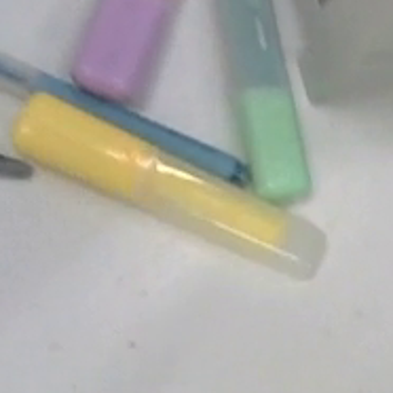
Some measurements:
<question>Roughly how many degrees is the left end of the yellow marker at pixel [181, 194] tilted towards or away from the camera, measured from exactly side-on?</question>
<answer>Towards by 9 degrees.</answer>
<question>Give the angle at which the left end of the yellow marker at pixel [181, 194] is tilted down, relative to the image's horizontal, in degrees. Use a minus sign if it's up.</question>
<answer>-26</answer>
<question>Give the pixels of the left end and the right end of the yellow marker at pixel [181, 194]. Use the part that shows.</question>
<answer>[20, 115] and [320, 262]</answer>
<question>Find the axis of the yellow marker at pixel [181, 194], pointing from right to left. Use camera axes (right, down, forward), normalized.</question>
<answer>(-0.88, -0.45, -0.16)</answer>
